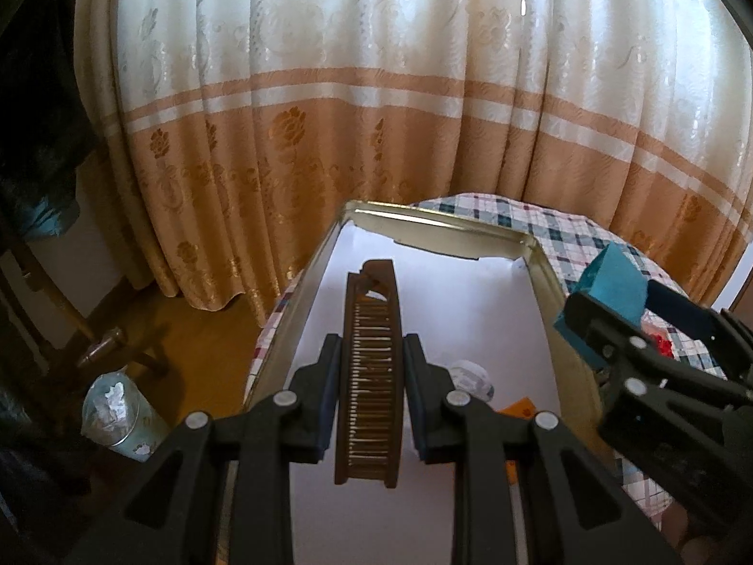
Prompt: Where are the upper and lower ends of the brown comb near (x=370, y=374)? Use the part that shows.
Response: (x=372, y=259) and (x=367, y=487)

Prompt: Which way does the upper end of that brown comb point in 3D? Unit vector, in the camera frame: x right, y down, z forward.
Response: [0.01, -0.80, 0.60]

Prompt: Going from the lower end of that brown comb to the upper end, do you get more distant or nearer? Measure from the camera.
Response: More distant

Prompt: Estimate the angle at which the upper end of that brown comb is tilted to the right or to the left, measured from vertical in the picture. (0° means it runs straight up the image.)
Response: 1° right

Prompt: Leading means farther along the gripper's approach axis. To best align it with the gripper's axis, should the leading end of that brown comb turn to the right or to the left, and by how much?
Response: Turn it 2° left

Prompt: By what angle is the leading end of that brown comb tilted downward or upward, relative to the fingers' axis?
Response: 36° up

